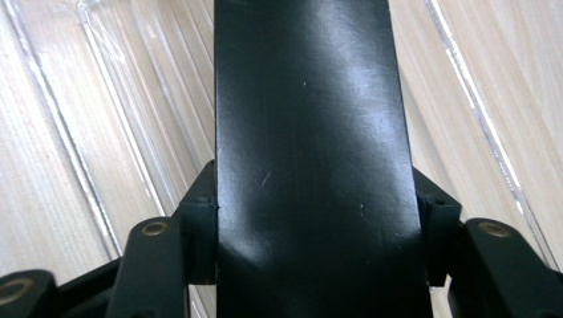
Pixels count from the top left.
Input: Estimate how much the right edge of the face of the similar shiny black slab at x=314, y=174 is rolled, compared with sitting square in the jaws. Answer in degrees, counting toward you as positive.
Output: -1
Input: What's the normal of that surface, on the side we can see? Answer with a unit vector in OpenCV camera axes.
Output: (0.02, -0.17, -0.98)
